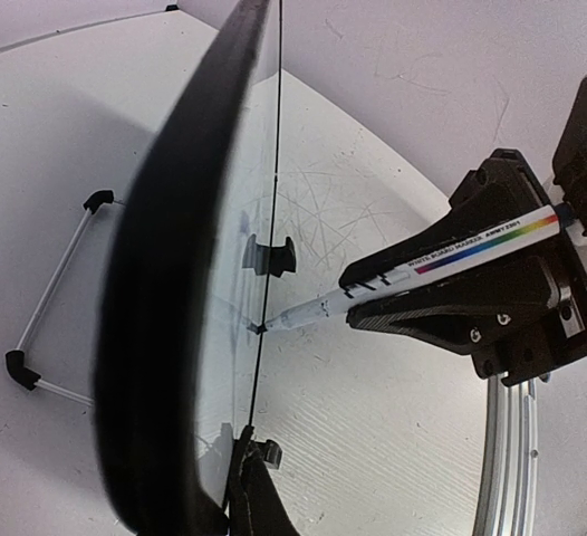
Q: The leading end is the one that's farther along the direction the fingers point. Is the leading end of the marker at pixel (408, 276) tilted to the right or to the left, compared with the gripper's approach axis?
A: Left
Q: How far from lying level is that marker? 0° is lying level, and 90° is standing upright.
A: 59°
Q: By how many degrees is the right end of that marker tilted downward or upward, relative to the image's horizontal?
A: 21° up
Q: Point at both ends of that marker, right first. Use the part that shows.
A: (557, 215) and (256, 328)
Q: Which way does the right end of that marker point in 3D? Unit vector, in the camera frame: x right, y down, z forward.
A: [0.88, -0.34, -0.35]
